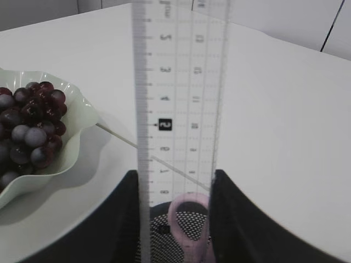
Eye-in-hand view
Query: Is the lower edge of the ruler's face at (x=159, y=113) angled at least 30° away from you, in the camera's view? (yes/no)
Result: No.
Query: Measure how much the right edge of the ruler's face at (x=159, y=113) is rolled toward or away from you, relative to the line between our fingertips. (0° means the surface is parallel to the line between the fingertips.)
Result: 0°.
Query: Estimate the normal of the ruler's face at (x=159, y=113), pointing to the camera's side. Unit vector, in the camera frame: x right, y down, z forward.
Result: x=0.02, y=0.40, z=-0.91
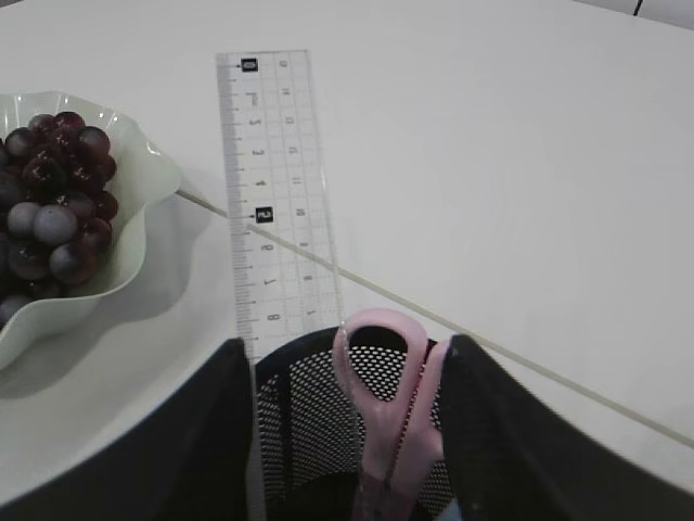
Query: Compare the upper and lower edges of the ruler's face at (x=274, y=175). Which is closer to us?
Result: The lower edge.
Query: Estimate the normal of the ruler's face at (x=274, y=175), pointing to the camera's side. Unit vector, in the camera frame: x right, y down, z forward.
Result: x=0.11, y=-0.23, z=-0.97
